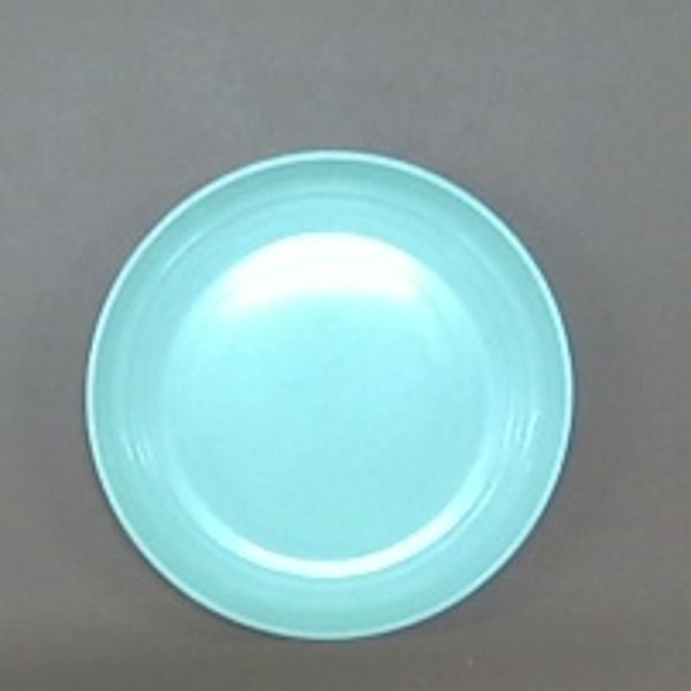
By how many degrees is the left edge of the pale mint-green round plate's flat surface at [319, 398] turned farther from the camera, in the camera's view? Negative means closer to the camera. -4
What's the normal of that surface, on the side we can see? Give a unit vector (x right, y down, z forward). (0.10, -0.02, -1.00)
